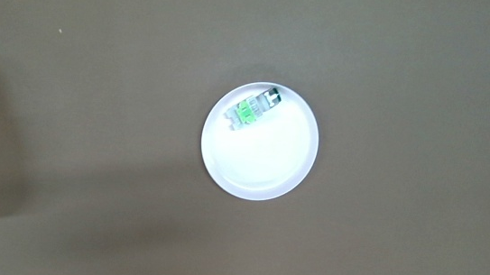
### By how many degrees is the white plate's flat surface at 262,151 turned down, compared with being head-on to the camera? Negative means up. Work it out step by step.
Normal (right, down, forward): x=0.08, y=0.07, z=-0.99
Result: 6

